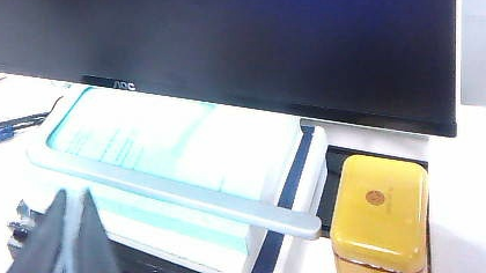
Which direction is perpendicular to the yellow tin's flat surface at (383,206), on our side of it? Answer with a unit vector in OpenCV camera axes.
(-0.16, -0.63, -0.76)
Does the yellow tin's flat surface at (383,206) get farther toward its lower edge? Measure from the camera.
no
